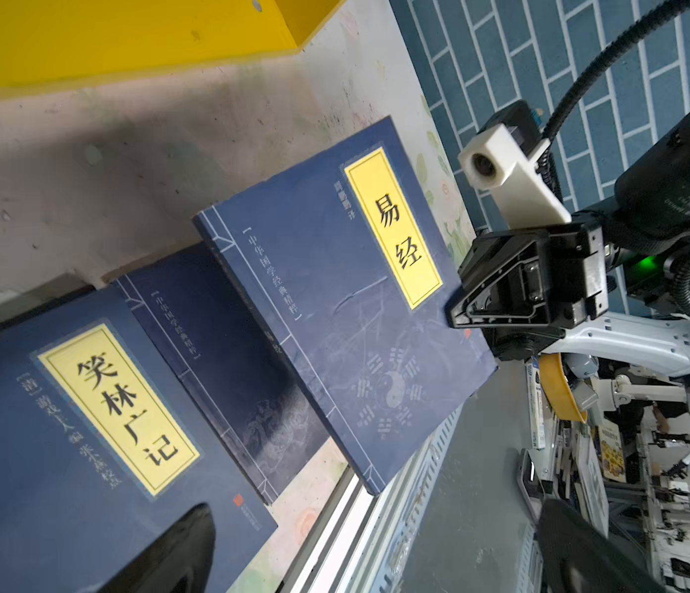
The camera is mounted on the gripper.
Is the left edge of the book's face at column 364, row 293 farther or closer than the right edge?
closer

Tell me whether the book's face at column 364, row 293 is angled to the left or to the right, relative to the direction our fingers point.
right

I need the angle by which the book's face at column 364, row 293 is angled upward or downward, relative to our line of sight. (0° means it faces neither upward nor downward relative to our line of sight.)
3 degrees up

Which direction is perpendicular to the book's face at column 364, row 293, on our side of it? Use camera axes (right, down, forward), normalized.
[0.43, -0.03, -0.90]

